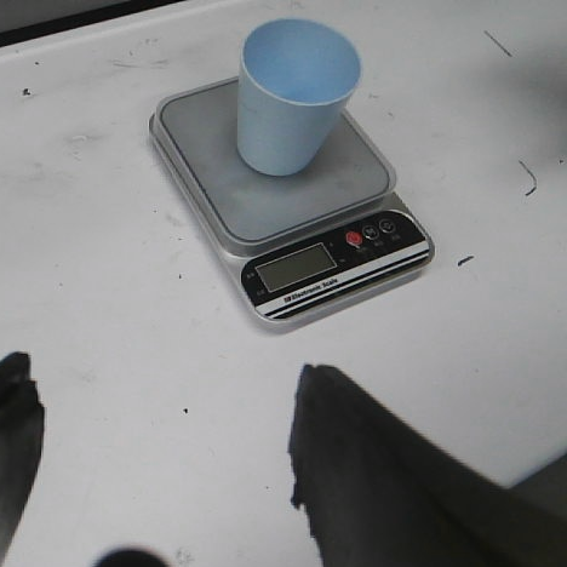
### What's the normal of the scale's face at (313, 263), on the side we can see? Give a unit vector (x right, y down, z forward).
(0.29, -0.38, -0.88)

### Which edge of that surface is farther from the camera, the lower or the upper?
the upper edge

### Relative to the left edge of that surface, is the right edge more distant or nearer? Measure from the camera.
more distant

